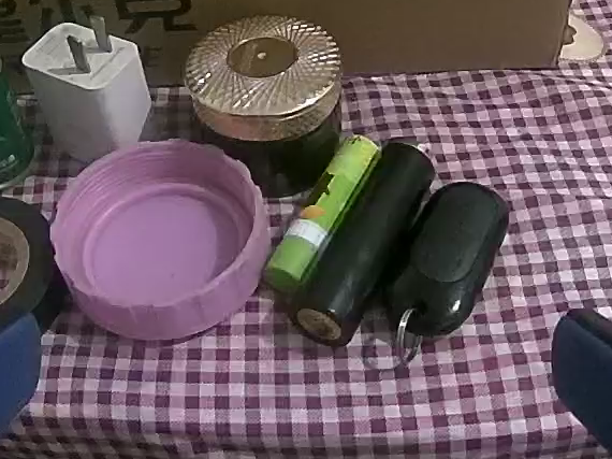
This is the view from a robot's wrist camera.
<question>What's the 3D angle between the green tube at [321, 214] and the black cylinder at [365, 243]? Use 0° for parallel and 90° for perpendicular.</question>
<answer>1°</answer>
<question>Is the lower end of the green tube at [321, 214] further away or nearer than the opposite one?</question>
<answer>Nearer</answer>
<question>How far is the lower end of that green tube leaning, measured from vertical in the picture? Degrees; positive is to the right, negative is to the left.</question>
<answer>-31</answer>
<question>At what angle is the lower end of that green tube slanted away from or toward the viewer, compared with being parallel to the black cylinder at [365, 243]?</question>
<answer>Toward by 1°</answer>
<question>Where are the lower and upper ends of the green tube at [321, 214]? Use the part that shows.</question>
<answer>[275, 290] and [367, 138]</answer>
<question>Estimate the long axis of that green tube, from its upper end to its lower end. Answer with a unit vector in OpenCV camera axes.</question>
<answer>x=-0.45, y=0.73, z=-0.52</answer>
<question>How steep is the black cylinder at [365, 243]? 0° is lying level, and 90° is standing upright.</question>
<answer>1°</answer>
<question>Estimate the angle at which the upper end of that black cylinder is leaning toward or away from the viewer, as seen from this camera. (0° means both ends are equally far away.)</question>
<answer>Away by 33°</answer>
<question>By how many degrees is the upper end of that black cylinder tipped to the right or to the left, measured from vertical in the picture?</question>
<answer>Right by 29°</answer>
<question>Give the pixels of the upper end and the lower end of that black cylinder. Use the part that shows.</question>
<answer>[418, 147] and [310, 337]</answer>
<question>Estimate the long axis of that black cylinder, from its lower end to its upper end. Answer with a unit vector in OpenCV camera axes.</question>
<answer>x=0.46, y=-0.73, z=0.51</answer>
